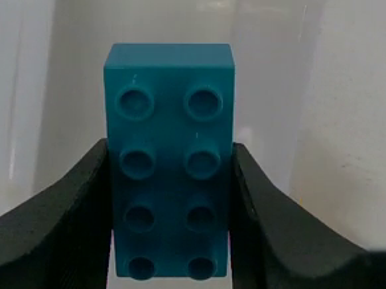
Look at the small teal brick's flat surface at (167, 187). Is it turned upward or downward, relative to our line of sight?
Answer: down
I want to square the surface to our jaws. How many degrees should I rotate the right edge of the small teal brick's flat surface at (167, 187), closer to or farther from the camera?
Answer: turn it closer to the camera by 2°
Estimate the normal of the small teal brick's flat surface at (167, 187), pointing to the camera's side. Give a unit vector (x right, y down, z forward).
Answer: (0.02, 0.38, -0.92)
